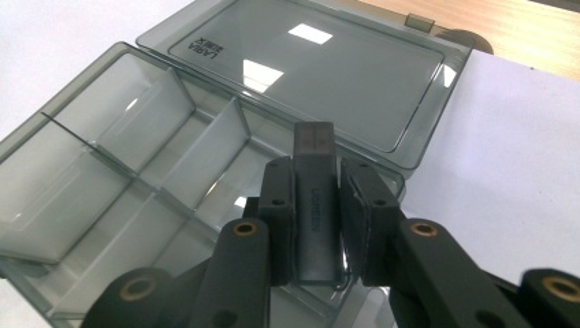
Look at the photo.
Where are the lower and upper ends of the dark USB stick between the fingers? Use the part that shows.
(322, 285) and (310, 122)
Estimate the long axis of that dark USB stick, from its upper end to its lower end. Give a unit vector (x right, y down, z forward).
(0.02, 0.83, -0.56)
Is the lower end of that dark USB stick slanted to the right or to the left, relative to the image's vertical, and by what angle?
4 degrees right
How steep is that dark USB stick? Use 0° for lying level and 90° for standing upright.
9 degrees
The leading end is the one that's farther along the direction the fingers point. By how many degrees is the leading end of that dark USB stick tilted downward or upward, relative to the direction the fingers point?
38 degrees up
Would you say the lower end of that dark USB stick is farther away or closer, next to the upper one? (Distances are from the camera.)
closer
